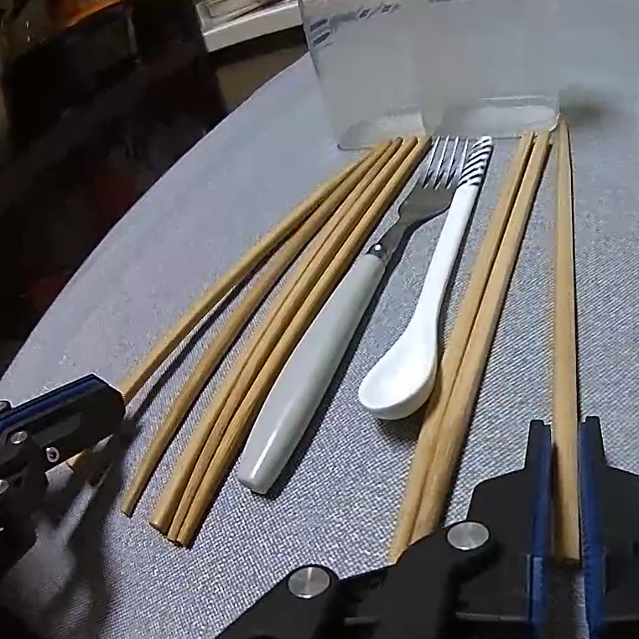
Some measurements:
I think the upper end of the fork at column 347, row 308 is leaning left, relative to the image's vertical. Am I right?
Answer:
no
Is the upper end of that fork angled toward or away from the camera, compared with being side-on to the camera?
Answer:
away
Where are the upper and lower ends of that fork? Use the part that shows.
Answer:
column 466, row 138 and column 246, row 487
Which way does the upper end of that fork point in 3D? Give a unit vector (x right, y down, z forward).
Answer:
[0.46, -0.67, 0.59]
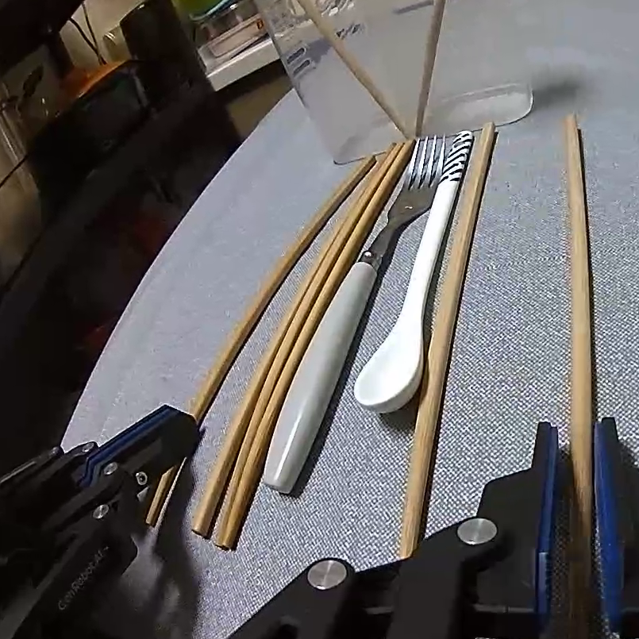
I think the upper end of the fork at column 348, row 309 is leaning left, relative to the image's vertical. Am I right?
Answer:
no
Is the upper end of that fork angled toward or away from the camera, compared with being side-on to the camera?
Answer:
away
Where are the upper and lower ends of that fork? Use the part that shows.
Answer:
column 447, row 141 and column 269, row 487
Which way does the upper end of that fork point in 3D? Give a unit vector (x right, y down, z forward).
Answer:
[0.42, -0.73, 0.54]
